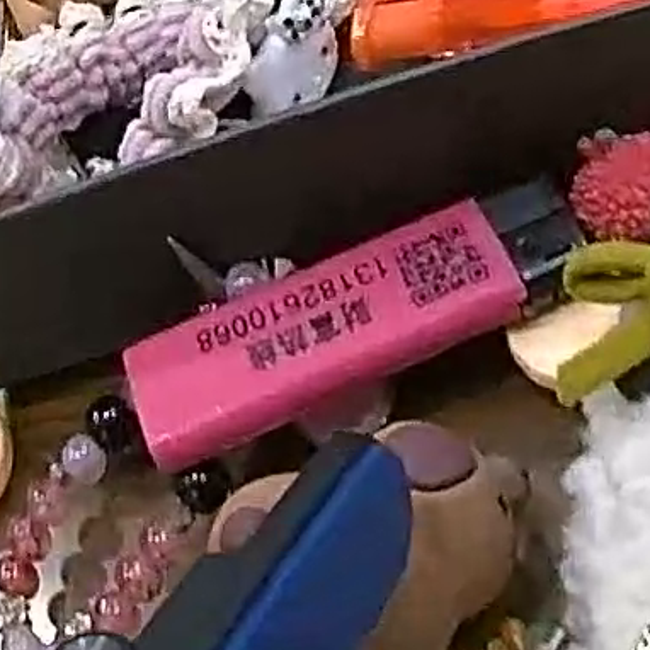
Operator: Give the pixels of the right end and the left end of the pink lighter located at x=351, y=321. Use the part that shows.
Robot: x=571, y=222 and x=134, y=420
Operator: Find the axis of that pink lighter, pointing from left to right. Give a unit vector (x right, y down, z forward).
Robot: [0.91, -0.41, -0.01]
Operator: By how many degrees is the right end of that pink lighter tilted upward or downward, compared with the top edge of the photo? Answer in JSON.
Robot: {"direction": "up", "degrees": 24}
